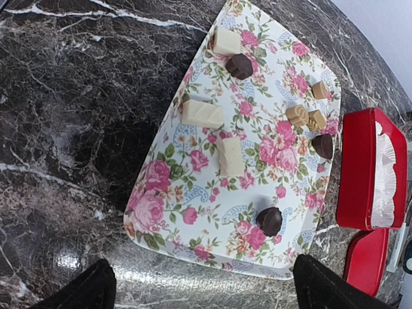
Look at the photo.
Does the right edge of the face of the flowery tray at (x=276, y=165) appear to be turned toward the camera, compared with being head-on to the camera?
nope

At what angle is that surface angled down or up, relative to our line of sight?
up by 4 deg

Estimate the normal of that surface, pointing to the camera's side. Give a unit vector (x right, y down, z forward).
x=0.39, y=-0.09, z=-0.92

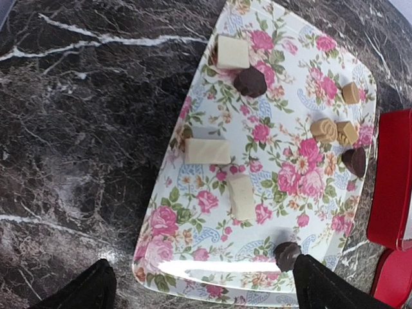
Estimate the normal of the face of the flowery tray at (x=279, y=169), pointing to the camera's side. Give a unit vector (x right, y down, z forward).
x=0.21, y=-0.01, z=-0.98

